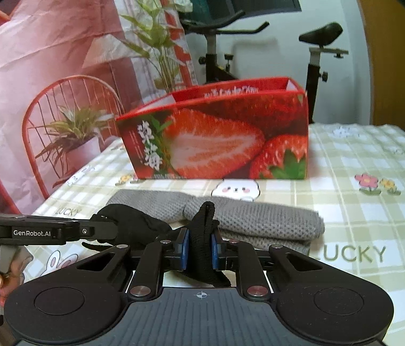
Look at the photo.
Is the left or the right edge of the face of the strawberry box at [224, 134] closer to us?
right
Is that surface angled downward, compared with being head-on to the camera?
yes
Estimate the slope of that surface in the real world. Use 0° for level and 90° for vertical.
90°
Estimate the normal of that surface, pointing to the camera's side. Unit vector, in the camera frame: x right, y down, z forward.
[-0.33, 0.53, -0.78]
